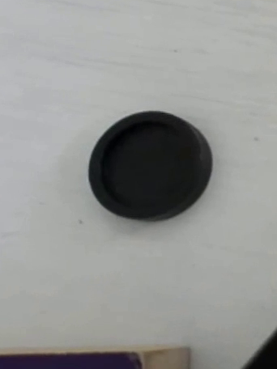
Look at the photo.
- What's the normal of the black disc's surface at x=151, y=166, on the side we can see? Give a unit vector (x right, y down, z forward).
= (-0.45, -0.18, -0.87)
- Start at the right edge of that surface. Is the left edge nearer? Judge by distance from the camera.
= no
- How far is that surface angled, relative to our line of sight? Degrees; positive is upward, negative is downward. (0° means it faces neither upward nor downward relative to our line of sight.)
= 13
